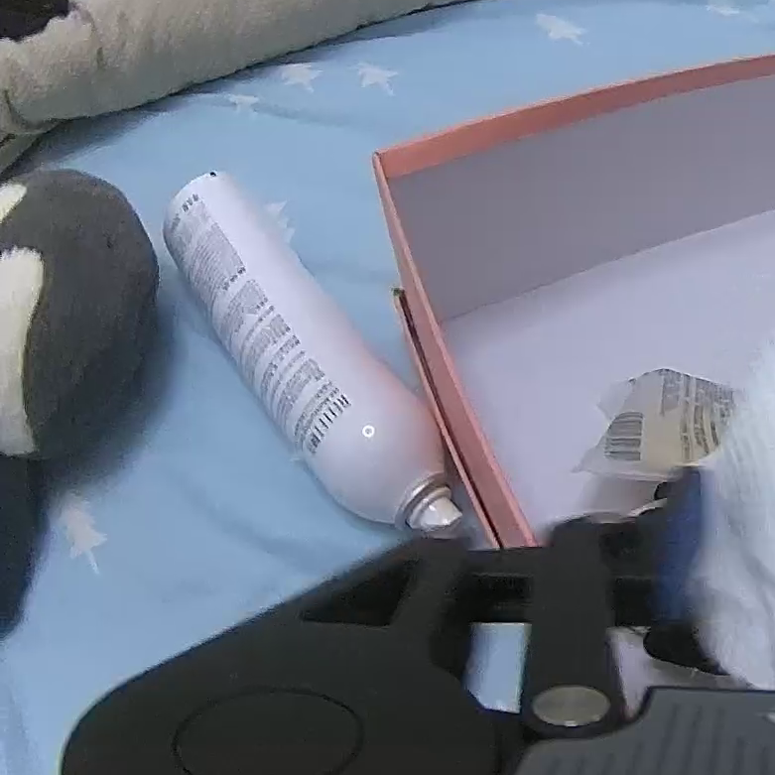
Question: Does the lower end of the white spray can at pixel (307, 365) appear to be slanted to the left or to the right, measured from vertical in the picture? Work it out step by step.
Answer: Ends: lower (447, 534); upper (188, 182)
Result: right

